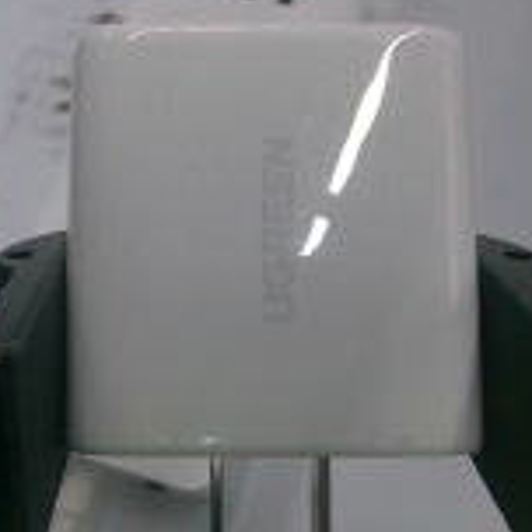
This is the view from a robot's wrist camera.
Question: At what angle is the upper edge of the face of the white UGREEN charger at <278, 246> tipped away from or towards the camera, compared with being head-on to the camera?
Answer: away by 9°

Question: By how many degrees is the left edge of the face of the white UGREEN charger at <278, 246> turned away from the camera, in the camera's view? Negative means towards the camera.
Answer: -5

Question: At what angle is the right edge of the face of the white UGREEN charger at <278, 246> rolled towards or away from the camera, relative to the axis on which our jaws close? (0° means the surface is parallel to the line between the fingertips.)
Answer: towards by 2°

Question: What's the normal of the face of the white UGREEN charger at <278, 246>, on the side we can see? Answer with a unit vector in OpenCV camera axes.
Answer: [0.06, -0.13, -0.99]

